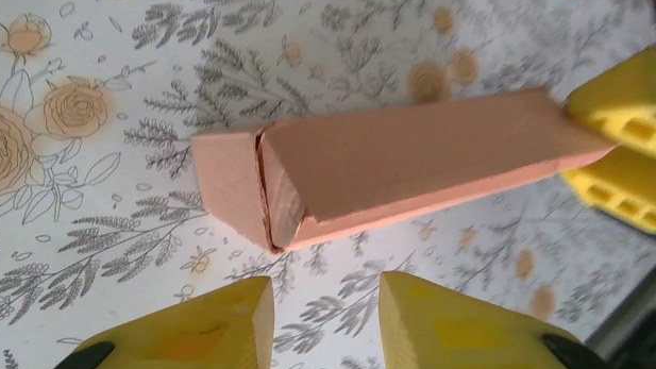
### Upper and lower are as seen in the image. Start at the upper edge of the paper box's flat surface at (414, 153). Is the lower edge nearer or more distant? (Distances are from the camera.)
Nearer.

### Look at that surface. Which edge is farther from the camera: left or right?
The right edge.

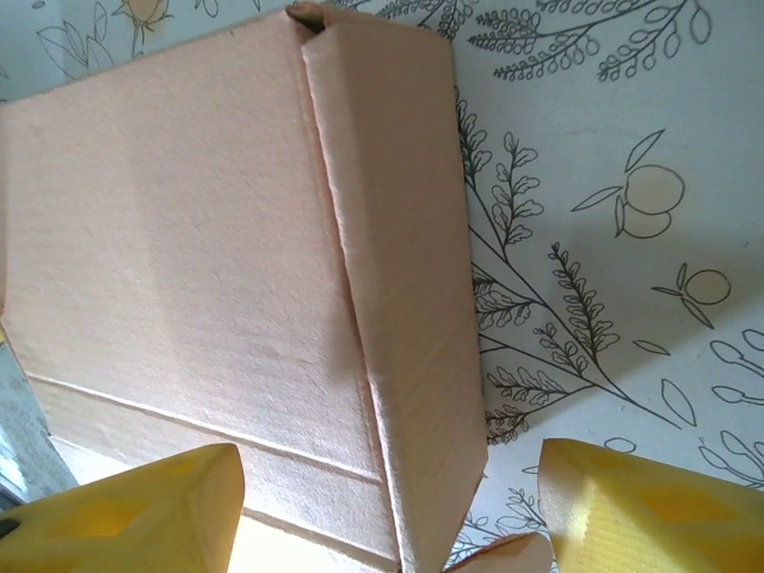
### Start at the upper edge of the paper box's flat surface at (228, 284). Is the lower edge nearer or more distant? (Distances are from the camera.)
More distant.

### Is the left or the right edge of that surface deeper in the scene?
The left edge.

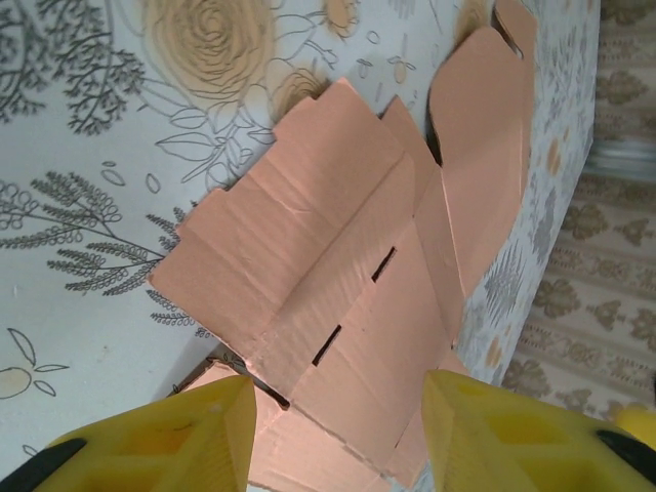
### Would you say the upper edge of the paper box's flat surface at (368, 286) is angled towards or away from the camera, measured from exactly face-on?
Towards the camera.

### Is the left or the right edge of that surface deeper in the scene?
The right edge.

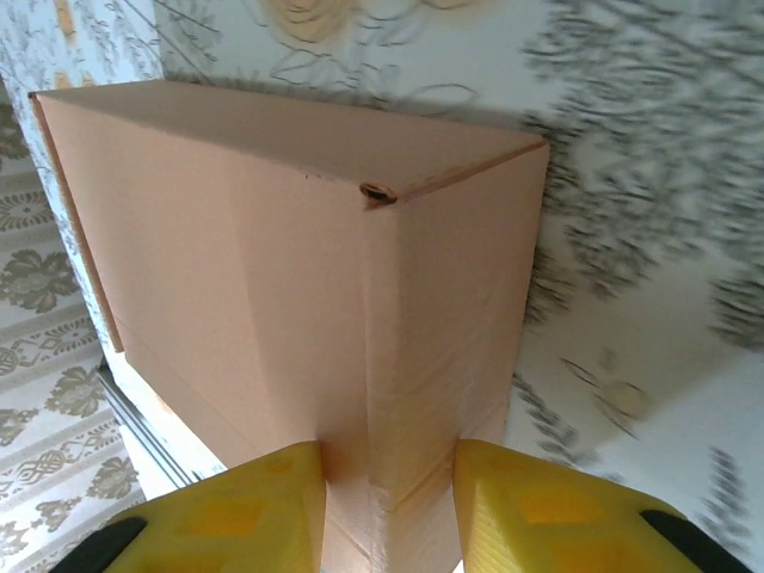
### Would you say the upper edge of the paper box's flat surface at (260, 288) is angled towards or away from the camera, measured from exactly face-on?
Towards the camera.

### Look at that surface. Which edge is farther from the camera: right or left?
The left edge.

